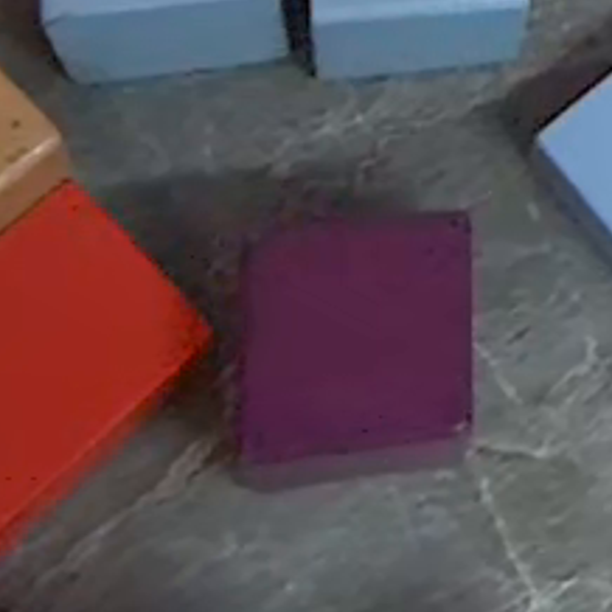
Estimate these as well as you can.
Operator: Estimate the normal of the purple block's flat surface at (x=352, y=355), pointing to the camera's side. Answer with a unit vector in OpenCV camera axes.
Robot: x=-0.01, y=-0.19, z=-0.98
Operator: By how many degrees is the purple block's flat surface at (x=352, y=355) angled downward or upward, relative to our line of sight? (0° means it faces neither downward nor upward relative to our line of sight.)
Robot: 10° up
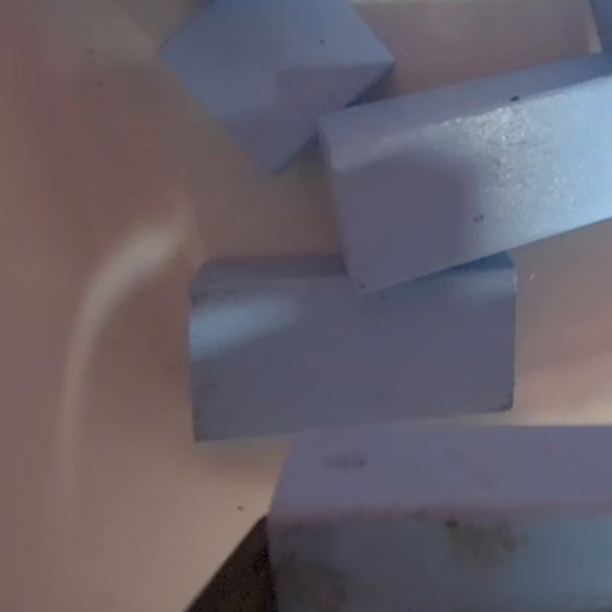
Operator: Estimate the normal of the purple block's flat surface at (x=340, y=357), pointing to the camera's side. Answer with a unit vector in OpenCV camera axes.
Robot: x=-0.06, y=0.27, z=-0.96
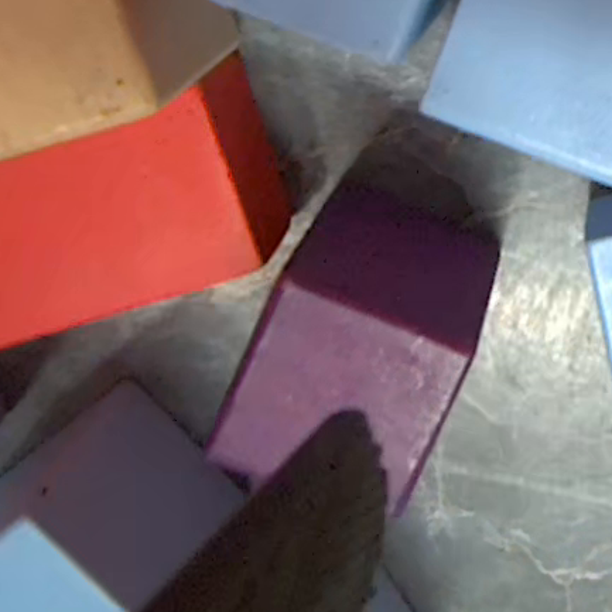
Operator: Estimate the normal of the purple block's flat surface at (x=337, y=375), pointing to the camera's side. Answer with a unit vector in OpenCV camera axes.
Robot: x=-0.28, y=0.50, z=-0.82
